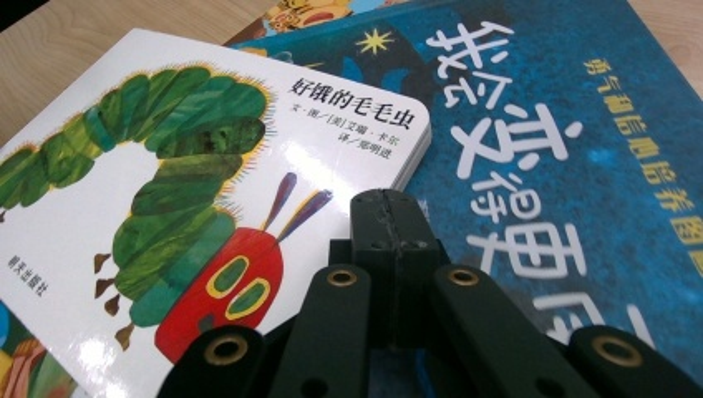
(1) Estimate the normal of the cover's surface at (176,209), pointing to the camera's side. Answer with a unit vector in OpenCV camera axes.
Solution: [-0.19, -0.48, -0.86]
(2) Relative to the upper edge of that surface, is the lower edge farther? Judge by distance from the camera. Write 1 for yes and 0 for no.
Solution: 0
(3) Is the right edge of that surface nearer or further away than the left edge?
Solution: nearer
